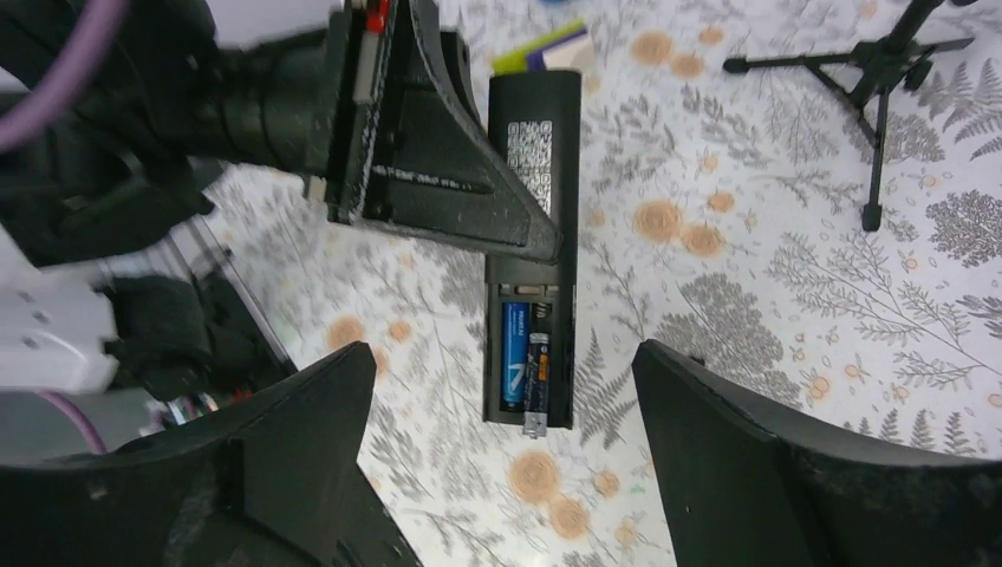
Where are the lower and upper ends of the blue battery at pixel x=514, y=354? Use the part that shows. x=511, y=407 and x=517, y=302
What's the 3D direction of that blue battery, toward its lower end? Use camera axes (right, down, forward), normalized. (-0.05, 1.00, 0.01)
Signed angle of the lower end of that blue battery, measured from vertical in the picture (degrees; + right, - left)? -3
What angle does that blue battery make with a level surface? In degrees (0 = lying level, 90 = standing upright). 17°
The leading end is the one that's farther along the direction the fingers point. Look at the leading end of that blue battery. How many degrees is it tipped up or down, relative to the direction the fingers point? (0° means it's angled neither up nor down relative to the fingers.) up by 41°
